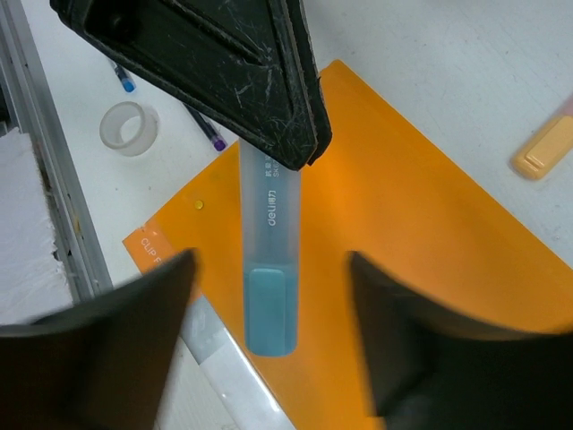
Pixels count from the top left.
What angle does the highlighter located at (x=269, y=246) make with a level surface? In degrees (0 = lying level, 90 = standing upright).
21°.

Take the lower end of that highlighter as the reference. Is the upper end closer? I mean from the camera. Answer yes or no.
Yes.

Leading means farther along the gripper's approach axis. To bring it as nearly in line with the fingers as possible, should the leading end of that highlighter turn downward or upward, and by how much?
Turn it down by 49°.

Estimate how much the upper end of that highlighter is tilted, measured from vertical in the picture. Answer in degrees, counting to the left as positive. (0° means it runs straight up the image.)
2

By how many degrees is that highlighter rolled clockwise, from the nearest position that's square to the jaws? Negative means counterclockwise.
-3

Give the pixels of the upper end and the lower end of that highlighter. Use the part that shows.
(x=265, y=139) and (x=273, y=356)

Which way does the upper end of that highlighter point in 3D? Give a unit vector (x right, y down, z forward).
(-0.03, -0.99, -0.15)

